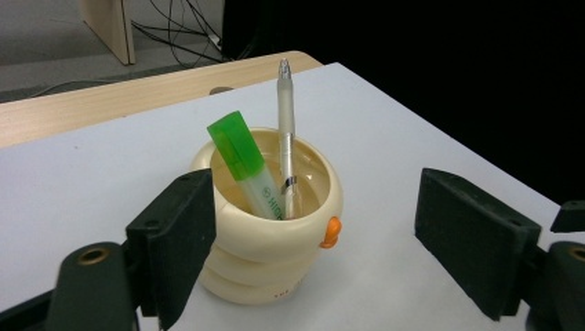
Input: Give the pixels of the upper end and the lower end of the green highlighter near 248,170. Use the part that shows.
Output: 221,117 and 275,222
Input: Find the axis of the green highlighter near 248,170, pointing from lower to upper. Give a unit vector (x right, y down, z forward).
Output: x=-0.39, y=-0.85, z=-0.34
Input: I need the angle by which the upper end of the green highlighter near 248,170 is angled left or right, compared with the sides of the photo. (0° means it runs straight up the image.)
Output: 28 deg left
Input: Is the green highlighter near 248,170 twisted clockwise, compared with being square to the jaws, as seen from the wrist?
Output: No
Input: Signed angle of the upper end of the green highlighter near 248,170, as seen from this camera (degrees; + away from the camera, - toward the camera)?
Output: -18
